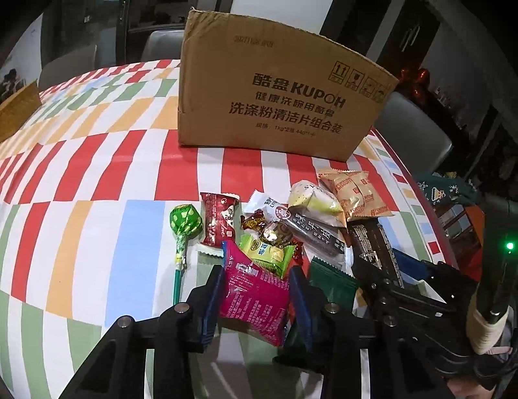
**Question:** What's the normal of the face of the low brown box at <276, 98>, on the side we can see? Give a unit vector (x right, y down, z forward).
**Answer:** (0.15, 0.80, -0.57)

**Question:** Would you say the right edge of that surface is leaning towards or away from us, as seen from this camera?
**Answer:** away

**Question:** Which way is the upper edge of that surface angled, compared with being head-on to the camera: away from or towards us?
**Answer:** towards

